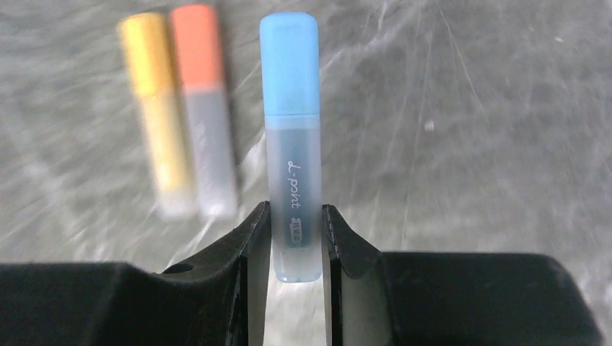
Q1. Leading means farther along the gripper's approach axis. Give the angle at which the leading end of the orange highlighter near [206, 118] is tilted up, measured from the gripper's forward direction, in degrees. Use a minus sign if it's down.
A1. 51

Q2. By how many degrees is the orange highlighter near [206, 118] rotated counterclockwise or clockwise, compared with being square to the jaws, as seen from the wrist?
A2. Counterclockwise by 5 deg

